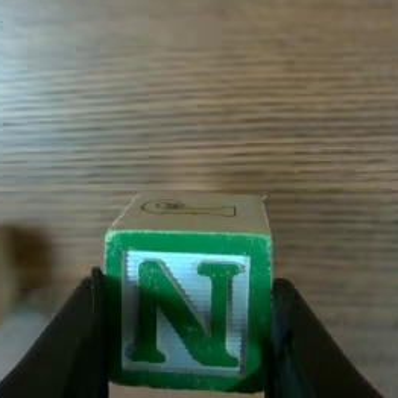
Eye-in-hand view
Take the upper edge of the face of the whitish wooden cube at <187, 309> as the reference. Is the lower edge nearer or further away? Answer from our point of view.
Further away
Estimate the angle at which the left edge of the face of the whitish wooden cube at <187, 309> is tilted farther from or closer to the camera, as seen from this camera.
Farther by 6°
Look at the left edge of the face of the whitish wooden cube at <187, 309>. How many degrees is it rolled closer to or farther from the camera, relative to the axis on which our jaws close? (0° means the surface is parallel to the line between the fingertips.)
Farther by 4°
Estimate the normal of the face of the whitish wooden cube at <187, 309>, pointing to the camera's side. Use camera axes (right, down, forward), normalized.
(-0.07, 0.17, -0.98)
